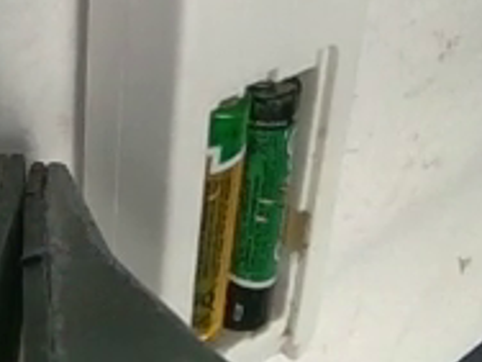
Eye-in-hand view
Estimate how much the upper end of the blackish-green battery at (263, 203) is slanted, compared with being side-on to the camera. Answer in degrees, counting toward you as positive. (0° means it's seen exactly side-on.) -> 38
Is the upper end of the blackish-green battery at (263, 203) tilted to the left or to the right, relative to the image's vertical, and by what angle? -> right by 7 deg
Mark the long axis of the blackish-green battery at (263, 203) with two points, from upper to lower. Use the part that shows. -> (279, 76) and (247, 332)
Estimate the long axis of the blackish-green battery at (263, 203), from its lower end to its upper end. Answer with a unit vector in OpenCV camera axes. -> [0.09, -0.80, -0.60]
